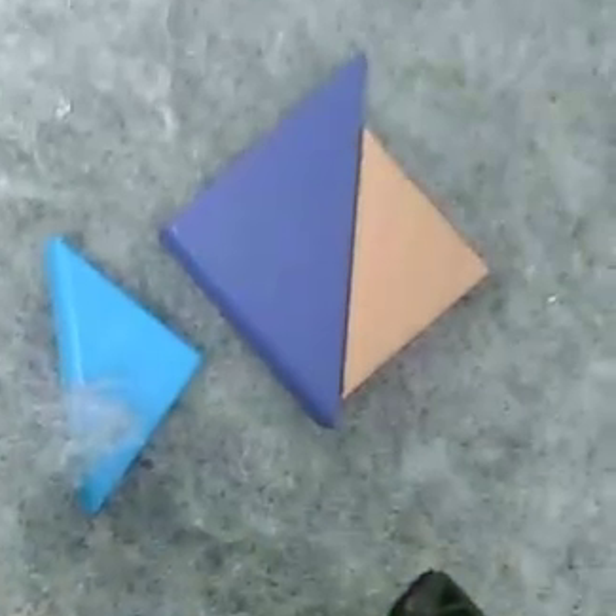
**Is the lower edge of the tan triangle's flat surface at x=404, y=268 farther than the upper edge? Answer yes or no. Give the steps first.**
Normal (right, down, forward): x=0.37, y=-0.09, z=-0.92
Result: No

